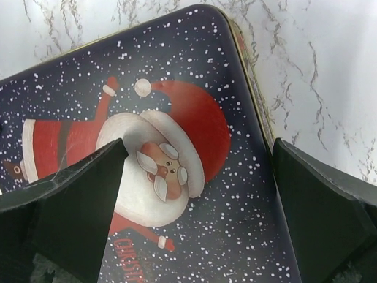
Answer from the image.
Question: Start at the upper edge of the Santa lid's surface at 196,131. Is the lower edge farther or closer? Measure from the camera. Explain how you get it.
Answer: Normal (right, down, forward): x=-0.32, y=0.29, z=-0.90
Result: Farther.

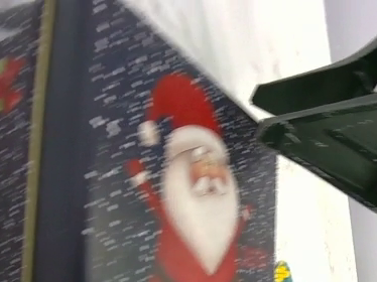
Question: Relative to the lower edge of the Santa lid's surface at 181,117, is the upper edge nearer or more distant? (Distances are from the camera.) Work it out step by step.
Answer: Normal (right, down, forward): x=0.82, y=-0.16, z=-0.55
Result: More distant.

